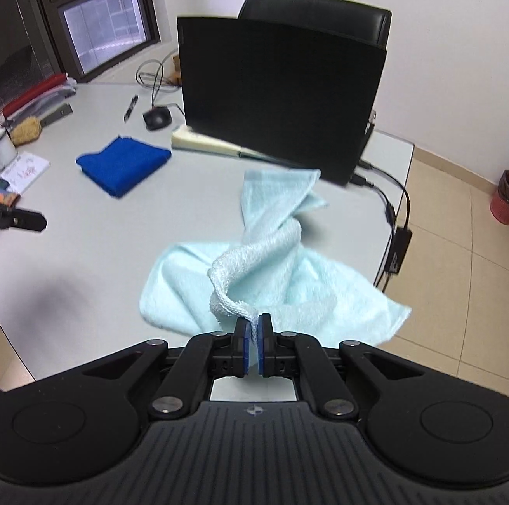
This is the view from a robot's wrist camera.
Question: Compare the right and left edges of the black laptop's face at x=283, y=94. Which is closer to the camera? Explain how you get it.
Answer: Normal (right, down, forward): x=-0.49, y=0.71, z=-0.50
Result: right

